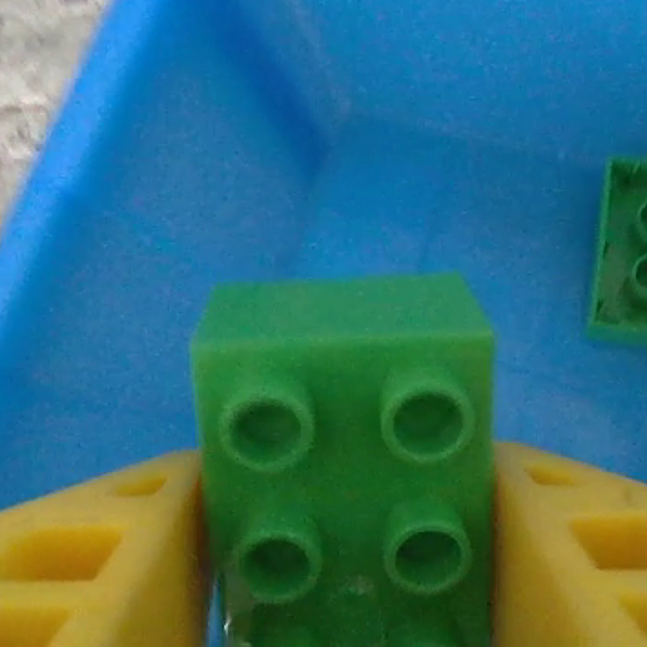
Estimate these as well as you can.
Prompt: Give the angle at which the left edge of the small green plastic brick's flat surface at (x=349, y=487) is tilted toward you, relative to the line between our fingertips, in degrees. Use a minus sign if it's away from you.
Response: 1

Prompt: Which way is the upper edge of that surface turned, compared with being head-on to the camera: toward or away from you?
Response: Toward.

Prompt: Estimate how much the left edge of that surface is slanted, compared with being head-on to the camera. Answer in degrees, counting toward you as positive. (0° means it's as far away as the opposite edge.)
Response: 2

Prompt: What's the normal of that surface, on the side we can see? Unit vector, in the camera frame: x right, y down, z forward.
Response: [-0.01, 0.36, -0.93]

